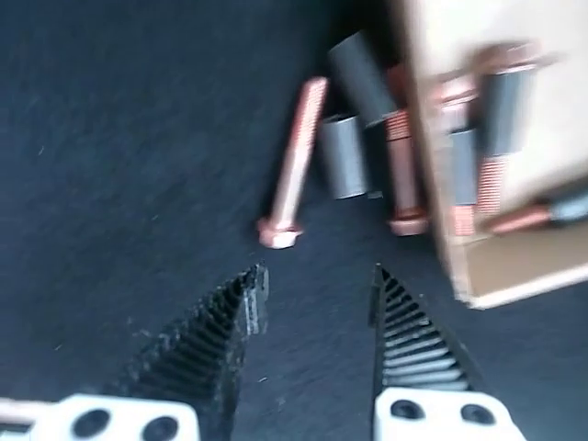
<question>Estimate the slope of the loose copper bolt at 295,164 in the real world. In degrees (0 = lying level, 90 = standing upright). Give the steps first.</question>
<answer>Ends: upper 318,75; lower 273,248
Axis, lower to upper (right, down, forward): [0.25, -0.92, -0.31]
Up: [0.01, 0.37, -0.93]
Result: 3°</answer>
